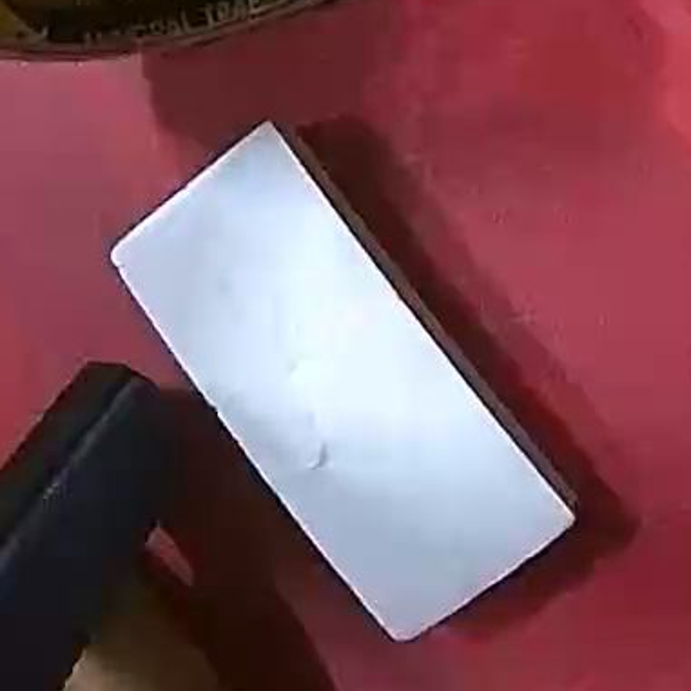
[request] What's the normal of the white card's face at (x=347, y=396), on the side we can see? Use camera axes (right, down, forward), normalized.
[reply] [-0.30, 0.12, -0.95]
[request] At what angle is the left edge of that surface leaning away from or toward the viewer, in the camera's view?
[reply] Away by 17°.
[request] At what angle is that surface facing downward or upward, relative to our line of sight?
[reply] Down by 10°.
